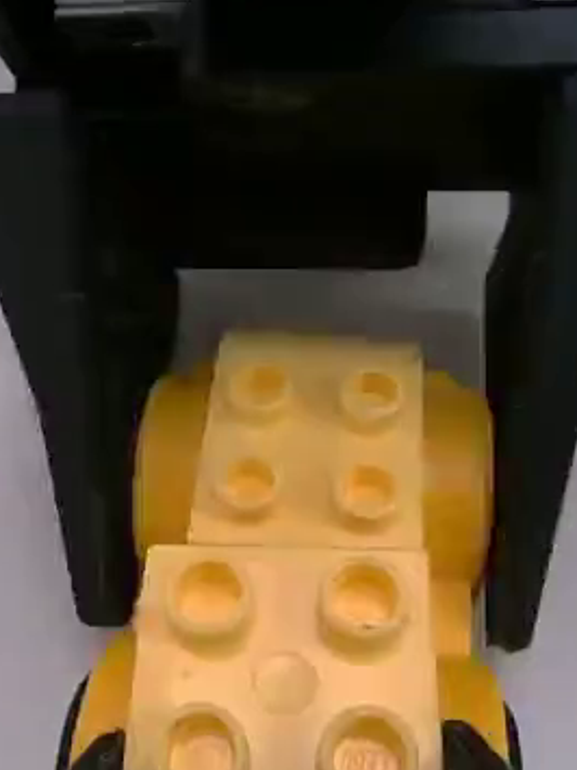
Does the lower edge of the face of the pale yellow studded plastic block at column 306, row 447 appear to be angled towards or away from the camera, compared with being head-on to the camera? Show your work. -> Normal (right, down, forward): [0.02, -0.57, -0.82]
Result: Towards
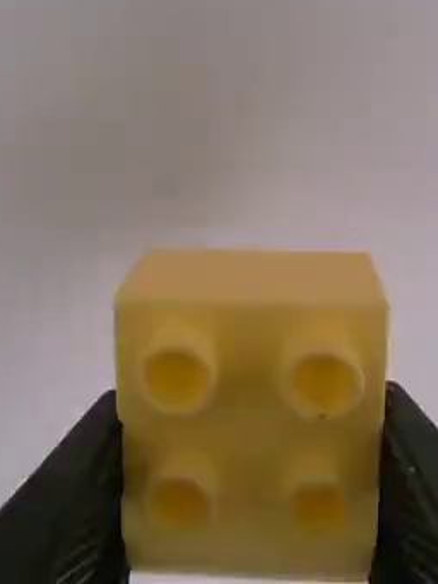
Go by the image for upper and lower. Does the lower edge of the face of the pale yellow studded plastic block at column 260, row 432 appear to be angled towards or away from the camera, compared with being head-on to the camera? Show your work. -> Normal (right, down, forward): [-0.05, 0.26, -0.97]
Result: Away
